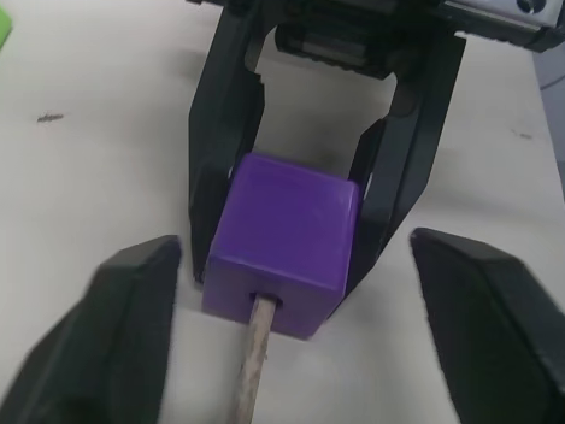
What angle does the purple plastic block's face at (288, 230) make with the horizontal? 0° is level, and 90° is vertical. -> 3°
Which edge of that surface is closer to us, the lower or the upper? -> the lower edge
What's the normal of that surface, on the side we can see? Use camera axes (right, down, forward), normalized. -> x=0.14, y=-0.47, z=-0.87
